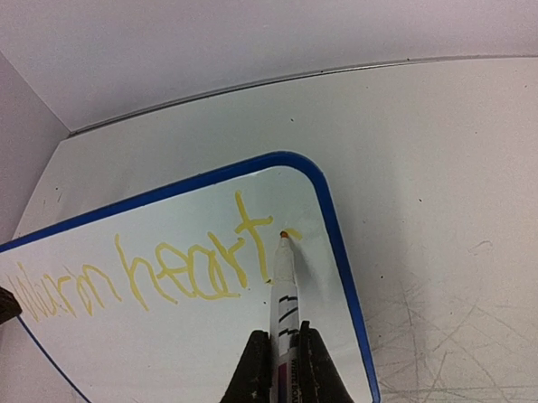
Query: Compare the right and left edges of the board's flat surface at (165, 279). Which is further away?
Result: The left edge.
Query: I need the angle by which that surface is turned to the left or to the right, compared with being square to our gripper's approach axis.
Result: 6 degrees to the left.
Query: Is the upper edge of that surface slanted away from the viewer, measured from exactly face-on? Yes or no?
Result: No.
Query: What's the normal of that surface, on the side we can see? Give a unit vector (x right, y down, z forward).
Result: x=-0.14, y=0.37, z=-0.92
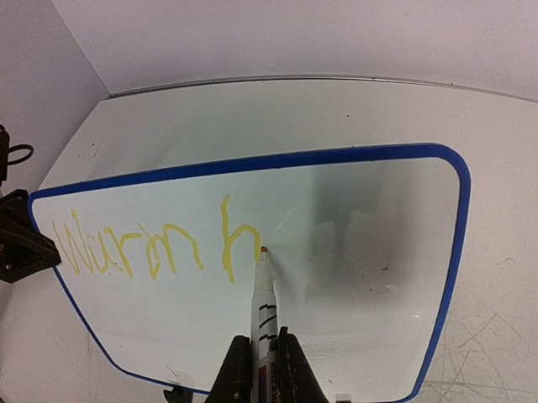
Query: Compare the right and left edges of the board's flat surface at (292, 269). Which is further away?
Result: The left edge.
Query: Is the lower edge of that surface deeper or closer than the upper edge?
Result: Deeper.
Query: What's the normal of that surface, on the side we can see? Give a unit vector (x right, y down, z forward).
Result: x=-0.20, y=0.38, z=-0.90
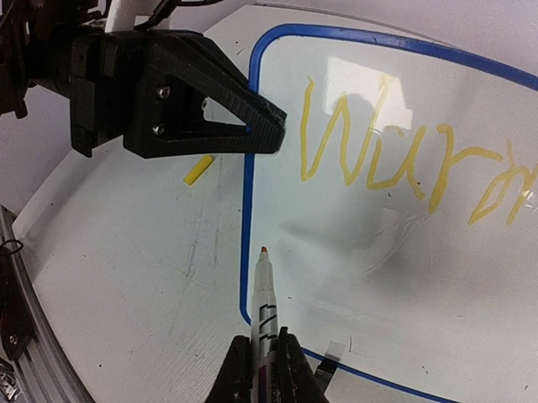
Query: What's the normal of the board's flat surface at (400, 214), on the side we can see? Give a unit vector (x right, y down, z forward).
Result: x=-0.49, y=0.38, z=-0.78
